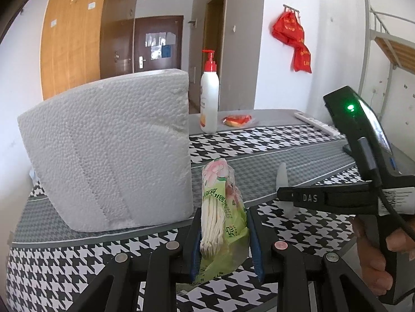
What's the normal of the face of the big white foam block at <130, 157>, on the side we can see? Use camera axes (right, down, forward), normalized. [0.27, 0.49, -0.83]
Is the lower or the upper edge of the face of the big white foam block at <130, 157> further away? Lower
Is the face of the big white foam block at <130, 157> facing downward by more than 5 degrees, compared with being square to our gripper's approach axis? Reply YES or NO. YES
